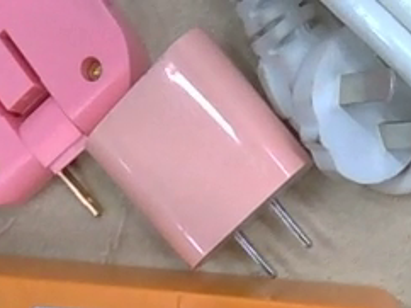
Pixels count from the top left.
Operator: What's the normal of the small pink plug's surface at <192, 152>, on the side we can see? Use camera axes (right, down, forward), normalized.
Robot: x=-0.23, y=-0.01, z=-0.97
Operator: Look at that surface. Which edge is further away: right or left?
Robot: Left
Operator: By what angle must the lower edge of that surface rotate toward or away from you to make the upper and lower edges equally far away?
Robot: Turn it 1° away from me
